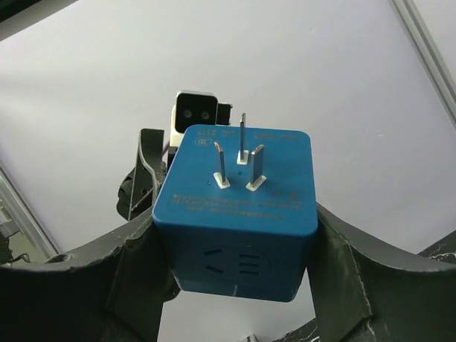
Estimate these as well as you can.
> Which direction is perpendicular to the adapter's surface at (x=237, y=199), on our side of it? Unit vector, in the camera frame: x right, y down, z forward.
(-0.03, -0.71, -0.70)
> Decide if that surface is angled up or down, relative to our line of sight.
Up.
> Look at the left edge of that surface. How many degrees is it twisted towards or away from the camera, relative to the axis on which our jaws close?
0 degrees.
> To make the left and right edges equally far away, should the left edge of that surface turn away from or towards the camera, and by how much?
Turn it towards the camera by 1 degree.
